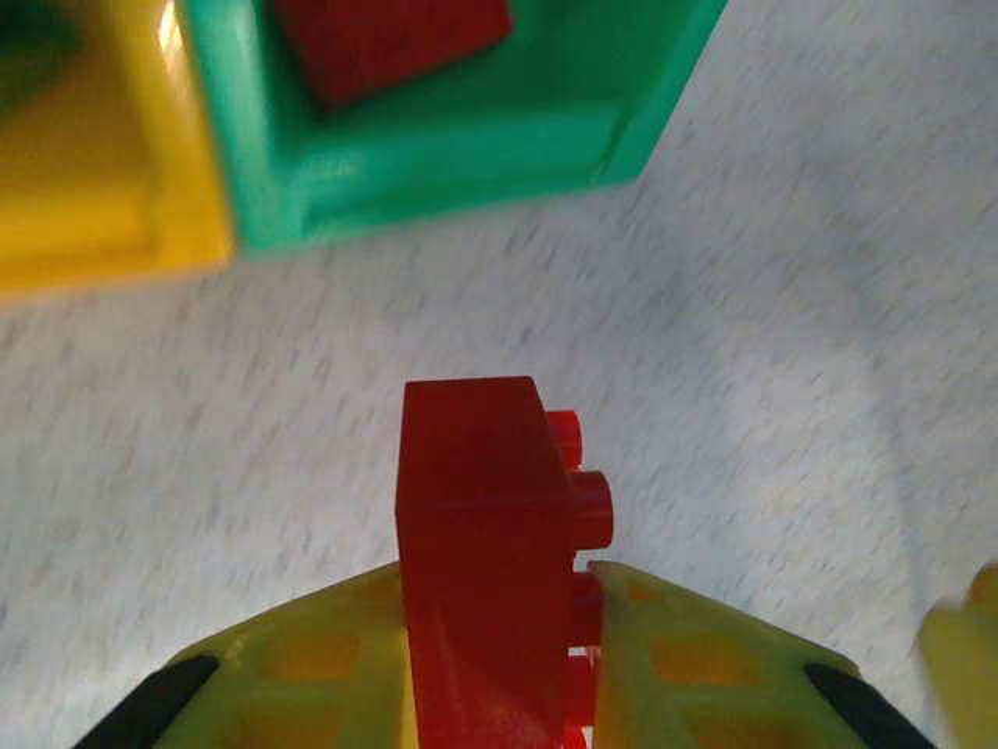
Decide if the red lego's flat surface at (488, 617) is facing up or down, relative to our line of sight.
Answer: down
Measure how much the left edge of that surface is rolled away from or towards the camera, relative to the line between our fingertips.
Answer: towards by 8 degrees
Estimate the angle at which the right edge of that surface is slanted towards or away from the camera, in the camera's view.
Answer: away by 9 degrees
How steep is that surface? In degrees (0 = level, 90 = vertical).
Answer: 22 degrees
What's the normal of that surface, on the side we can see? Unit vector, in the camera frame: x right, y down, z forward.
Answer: [0.13, 0.38, -0.92]
